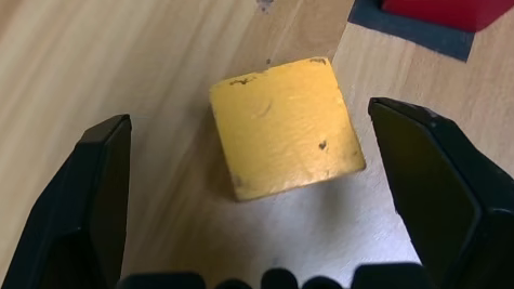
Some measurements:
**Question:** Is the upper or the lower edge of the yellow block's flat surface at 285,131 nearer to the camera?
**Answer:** Lower

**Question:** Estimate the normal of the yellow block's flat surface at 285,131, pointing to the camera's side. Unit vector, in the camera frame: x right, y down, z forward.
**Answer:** x=0.05, y=-0.17, z=-0.98

